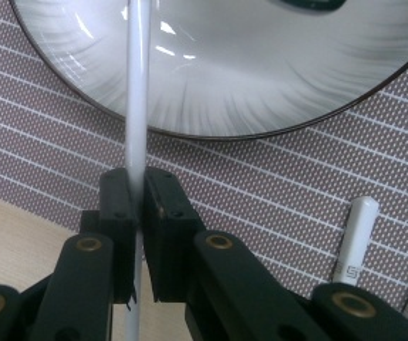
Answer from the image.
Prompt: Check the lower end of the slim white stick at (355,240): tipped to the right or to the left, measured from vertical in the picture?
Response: Left.

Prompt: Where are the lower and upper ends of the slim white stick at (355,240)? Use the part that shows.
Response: (343,284) and (368,196)

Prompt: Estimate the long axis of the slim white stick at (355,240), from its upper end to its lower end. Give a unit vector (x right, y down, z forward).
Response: (-0.21, 0.98, 0.03)

